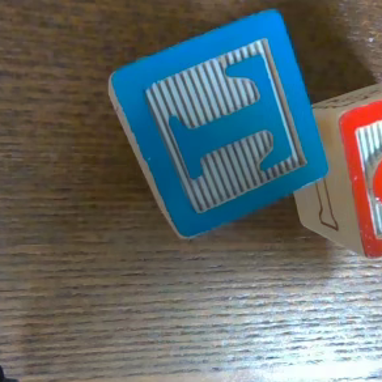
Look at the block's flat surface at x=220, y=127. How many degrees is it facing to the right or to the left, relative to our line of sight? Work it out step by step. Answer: Normal (right, down, forward): [0.19, 0.16, -0.97]
Result: right by 15°
